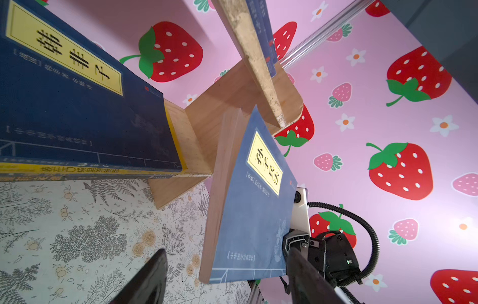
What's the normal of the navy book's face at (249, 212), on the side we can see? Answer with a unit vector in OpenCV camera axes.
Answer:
(0.85, 0.02, -0.53)
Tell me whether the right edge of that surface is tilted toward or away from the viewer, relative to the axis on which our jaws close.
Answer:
Away from the viewer.
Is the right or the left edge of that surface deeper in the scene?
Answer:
The right edge.
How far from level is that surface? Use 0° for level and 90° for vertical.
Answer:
35°.
